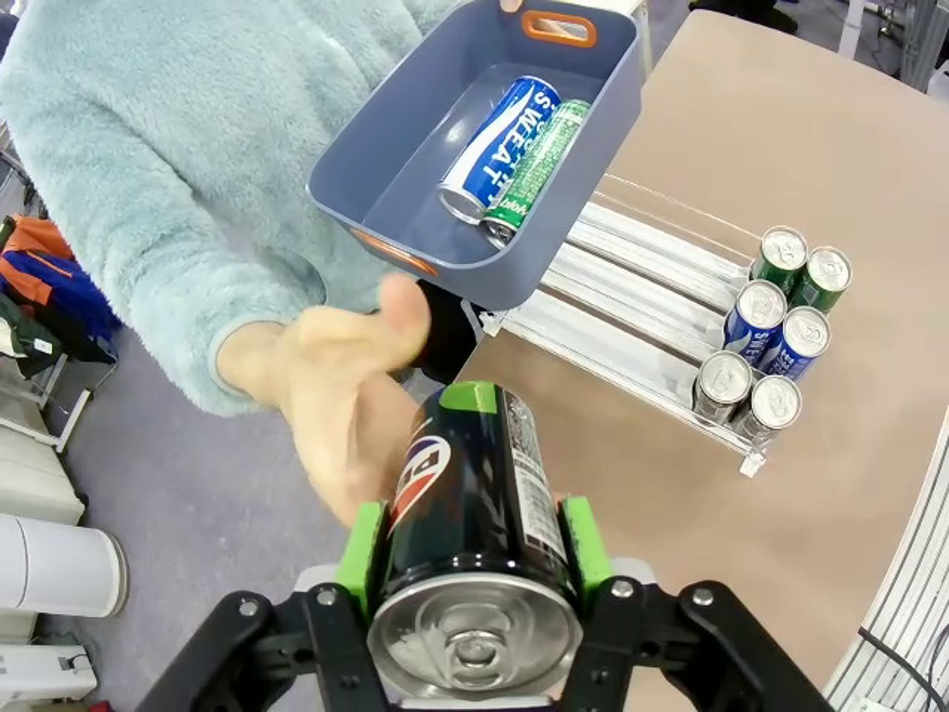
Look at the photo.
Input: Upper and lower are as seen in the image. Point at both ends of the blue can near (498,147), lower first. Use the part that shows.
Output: (453,215) and (544,80)
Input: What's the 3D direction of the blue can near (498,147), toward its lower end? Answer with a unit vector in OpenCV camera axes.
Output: x=-0.50, y=0.86, z=-0.10
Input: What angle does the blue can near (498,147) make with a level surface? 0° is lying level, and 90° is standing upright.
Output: 3 deg
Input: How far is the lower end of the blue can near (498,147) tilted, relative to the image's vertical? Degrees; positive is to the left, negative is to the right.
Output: 34
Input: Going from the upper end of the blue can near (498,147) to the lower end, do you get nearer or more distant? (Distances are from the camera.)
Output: nearer
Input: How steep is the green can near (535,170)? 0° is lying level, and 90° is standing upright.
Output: 1 deg
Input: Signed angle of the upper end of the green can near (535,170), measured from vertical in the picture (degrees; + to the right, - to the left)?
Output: 33
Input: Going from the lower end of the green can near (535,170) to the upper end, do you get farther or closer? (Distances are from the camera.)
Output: farther
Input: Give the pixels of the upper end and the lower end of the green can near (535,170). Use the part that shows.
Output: (581,99) and (489,242)
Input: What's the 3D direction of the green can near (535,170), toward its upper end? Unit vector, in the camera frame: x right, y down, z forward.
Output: x=0.51, y=-0.85, z=0.13
